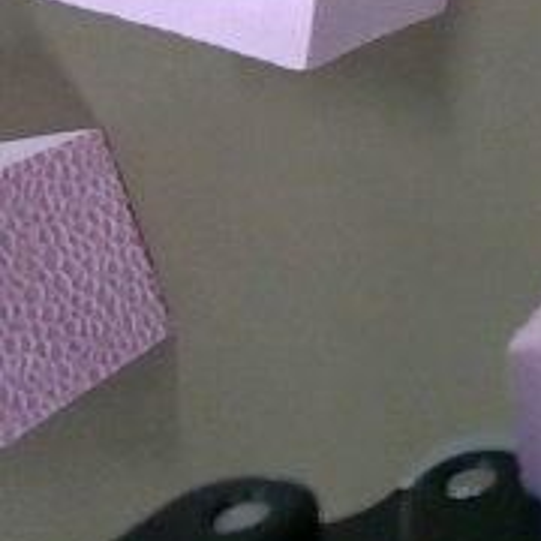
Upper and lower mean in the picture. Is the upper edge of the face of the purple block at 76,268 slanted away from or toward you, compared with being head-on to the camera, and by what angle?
8 deg away from me
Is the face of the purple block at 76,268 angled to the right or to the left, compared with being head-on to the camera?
To the right
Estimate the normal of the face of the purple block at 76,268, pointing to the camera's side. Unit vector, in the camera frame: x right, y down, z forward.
(0.78, -0.11, -0.61)
